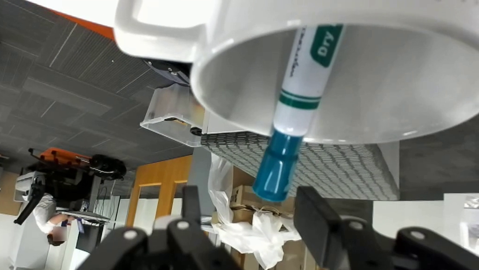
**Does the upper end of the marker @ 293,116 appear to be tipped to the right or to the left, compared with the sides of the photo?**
to the right

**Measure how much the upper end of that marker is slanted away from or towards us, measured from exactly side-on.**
22 deg towards us

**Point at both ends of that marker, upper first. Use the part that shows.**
321,21 and 268,200

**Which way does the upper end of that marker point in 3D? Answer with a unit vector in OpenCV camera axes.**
[0.18, -0.89, -0.42]

